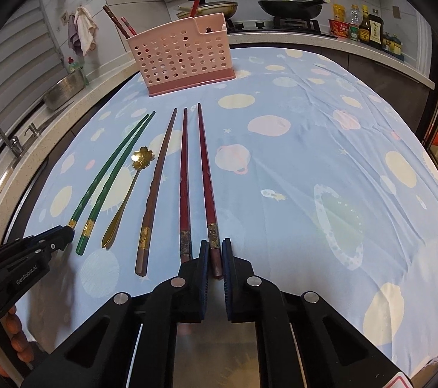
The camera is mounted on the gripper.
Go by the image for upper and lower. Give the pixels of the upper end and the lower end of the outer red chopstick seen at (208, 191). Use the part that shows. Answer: (199, 103) and (218, 278)
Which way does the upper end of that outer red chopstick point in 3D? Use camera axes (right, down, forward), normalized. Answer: [-0.12, -0.79, 0.60]
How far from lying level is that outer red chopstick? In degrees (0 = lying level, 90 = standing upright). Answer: 0°.
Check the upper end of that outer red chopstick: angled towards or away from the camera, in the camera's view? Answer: Away.
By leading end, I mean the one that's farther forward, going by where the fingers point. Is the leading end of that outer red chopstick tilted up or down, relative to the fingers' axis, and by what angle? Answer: 40° up.
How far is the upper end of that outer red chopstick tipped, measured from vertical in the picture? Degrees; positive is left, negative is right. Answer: 6
